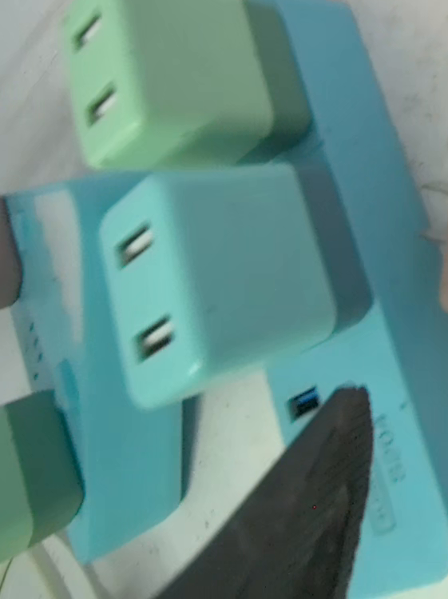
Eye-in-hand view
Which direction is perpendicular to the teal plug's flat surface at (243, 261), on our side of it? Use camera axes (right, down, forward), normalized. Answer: [0.45, -0.28, -0.85]
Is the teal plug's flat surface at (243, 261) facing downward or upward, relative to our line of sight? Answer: Up
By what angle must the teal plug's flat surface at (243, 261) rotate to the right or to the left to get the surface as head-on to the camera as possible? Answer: Turn it left by 30 degrees
